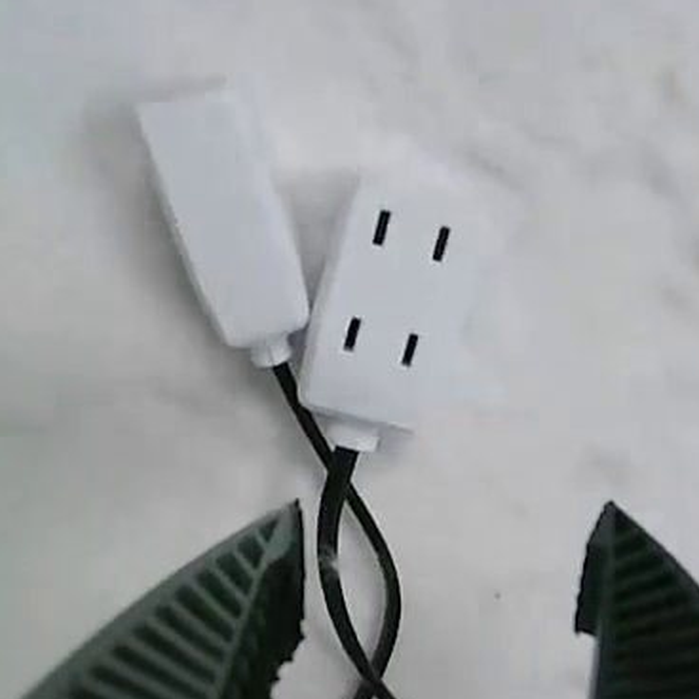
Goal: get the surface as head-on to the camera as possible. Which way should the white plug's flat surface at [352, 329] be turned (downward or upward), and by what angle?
Turn it 7° up
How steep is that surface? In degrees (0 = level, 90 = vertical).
9°
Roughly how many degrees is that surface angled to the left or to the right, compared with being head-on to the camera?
3° right
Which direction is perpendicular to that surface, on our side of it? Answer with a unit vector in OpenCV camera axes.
x=0.05, y=0.15, z=-0.99
